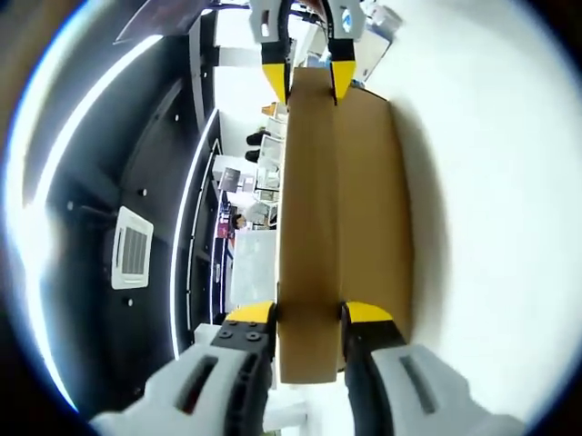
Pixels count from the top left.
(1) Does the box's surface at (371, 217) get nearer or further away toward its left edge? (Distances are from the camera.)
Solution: Nearer.
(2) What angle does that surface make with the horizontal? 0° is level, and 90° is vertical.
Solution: 86 degrees.
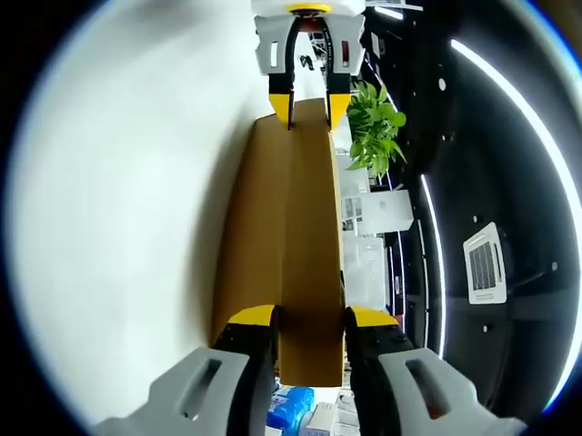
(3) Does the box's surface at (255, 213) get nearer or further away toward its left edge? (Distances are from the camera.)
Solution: Further away.
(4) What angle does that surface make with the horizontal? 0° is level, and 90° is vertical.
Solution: 83 degrees.
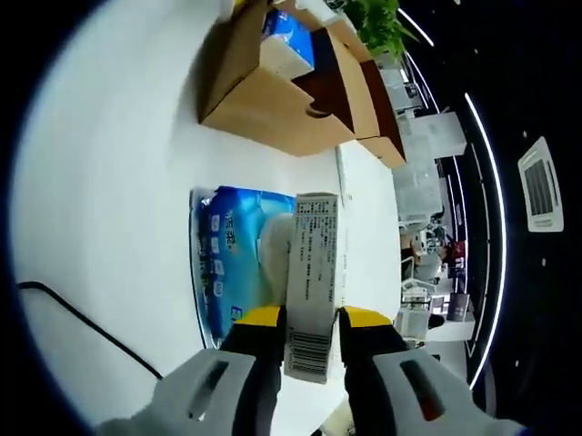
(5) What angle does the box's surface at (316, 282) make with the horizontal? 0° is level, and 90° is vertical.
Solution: 56 degrees.
